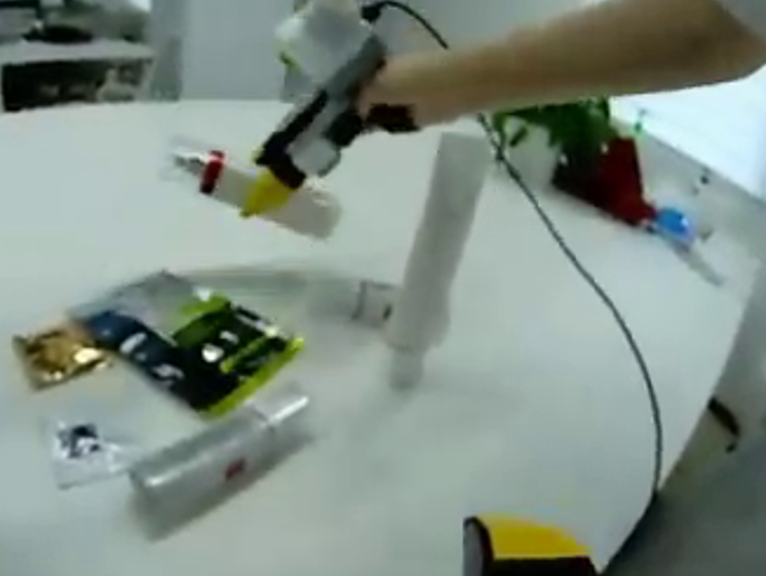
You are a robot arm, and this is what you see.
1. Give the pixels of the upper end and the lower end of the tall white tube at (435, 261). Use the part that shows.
(468, 134) and (393, 385)
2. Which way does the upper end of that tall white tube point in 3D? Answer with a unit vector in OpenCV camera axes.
x=0.25, y=-0.86, z=-0.44
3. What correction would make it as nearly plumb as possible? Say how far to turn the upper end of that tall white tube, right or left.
Turn it right by 1°
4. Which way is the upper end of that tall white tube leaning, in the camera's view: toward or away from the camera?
Toward
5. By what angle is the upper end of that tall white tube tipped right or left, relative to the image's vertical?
Right by 17°
